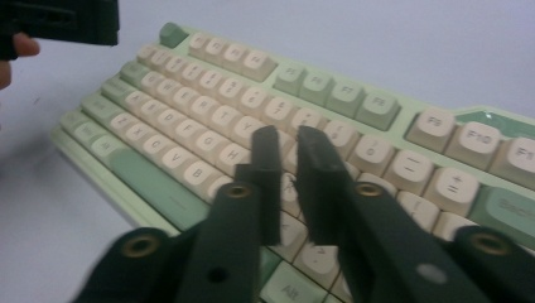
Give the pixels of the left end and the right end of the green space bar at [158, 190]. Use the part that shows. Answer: [113, 155] and [200, 223]
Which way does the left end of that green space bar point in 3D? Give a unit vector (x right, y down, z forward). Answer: [-0.79, -0.40, 0.47]
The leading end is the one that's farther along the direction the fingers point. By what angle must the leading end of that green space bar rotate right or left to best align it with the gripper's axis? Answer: turn it 54° right
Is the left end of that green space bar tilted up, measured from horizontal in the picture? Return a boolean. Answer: true
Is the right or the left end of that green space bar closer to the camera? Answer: the right end
